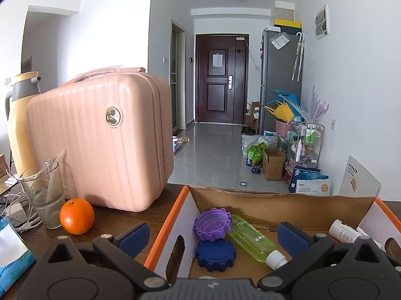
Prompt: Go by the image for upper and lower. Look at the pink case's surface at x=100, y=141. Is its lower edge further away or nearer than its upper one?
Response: further away

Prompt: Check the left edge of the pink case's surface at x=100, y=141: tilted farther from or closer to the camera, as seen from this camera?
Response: farther

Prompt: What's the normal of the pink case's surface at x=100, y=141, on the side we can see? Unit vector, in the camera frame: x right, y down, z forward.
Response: [-0.15, 0.35, -0.93]

